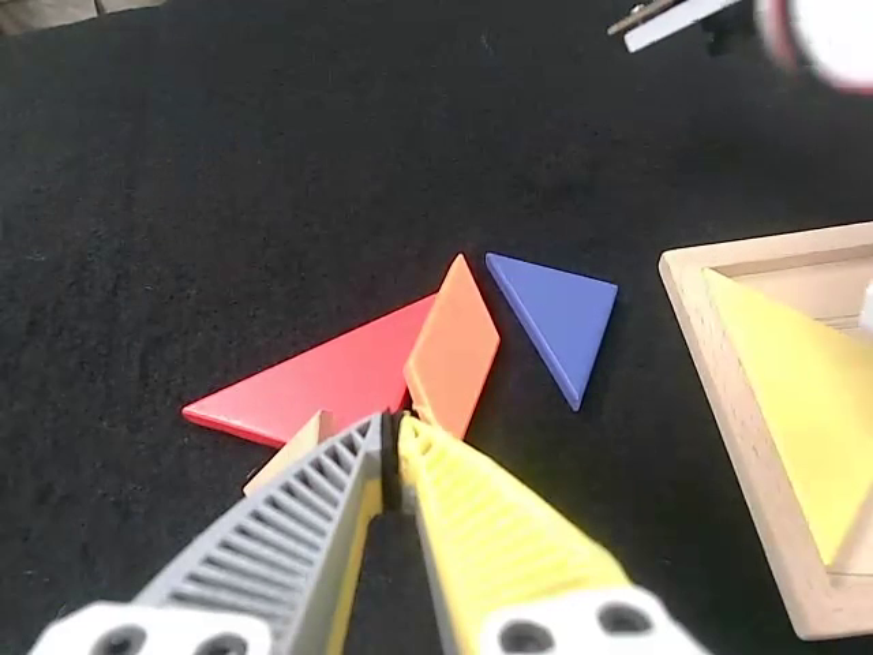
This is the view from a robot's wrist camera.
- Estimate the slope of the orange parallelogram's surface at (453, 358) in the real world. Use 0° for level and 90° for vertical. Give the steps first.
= Normal (right, down, forward): (0.57, -0.33, -0.75)
Up: (-0.08, -0.53, -0.85)
Result: 40 degrees
